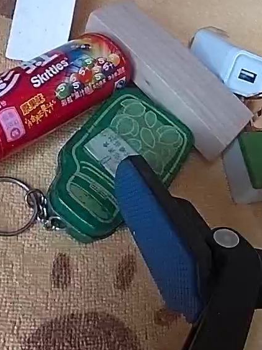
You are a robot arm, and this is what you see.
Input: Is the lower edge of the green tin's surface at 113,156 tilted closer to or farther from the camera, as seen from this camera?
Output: closer
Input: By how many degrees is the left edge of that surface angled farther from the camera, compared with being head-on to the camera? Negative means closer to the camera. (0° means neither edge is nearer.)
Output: -22
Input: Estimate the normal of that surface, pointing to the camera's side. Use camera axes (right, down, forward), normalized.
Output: [0.37, -0.44, -0.82]
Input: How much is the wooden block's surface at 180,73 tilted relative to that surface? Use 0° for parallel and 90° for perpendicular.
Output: 1 degree
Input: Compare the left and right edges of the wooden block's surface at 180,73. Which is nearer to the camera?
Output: left
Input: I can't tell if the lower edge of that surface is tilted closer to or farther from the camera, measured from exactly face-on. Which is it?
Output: closer
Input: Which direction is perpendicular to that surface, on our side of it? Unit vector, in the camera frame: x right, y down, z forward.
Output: [0.37, -0.43, -0.83]
